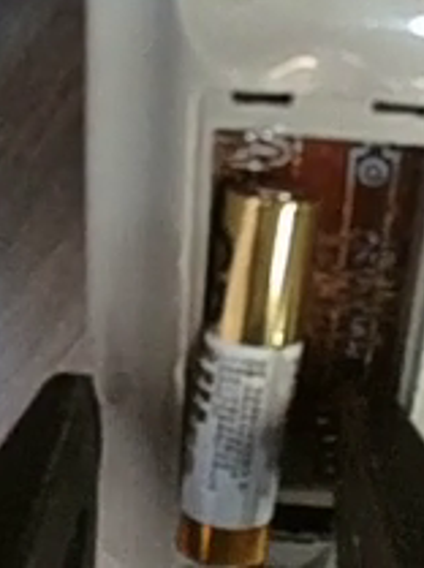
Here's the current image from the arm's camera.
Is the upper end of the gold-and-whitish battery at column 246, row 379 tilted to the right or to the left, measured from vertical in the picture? Right
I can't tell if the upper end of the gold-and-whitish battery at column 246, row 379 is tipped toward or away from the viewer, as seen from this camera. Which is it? Toward
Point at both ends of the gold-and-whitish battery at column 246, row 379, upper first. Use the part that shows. column 277, row 191 and column 213, row 567
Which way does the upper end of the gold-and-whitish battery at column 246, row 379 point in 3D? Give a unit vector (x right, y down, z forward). [0.13, -0.91, -0.39]
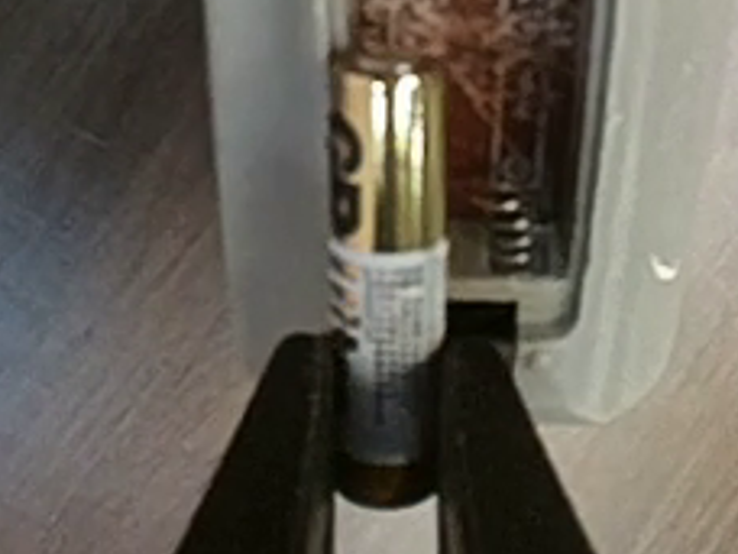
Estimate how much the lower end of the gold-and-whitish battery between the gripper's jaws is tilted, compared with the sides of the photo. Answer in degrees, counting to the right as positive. 0
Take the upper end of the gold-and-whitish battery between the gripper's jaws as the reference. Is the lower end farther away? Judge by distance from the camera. Yes
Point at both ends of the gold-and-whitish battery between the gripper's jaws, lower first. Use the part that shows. column 388, row 503 and column 387, row 57
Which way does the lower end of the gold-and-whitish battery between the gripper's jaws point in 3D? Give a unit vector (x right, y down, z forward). [0.01, 0.91, 0.41]
